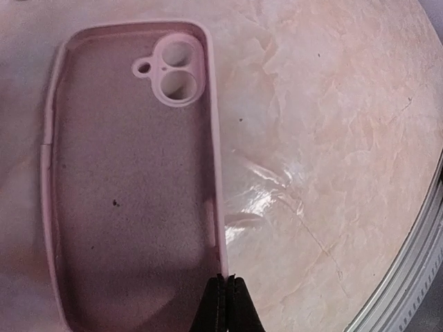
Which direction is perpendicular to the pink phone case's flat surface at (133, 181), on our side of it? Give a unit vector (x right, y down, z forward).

[0.28, -0.02, -0.96]

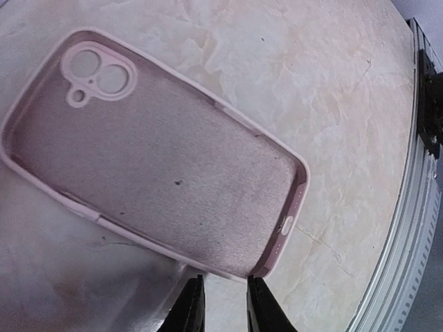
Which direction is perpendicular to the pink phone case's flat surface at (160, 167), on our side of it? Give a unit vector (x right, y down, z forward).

[0.39, -0.10, -0.92]

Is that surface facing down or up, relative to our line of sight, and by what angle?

Up by 6°

